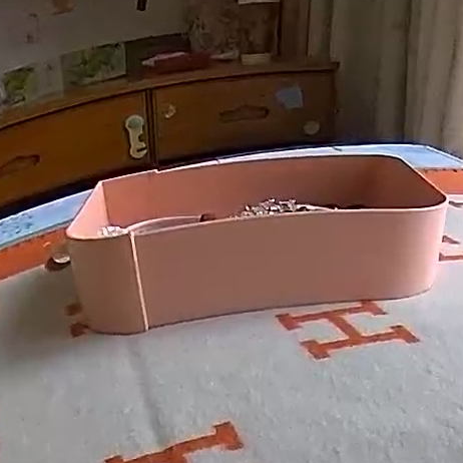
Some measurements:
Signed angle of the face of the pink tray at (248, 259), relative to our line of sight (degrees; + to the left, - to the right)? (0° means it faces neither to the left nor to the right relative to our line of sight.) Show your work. Normal (right, down, forward): x=0.05, y=0.31, z=-0.95
Result: -4
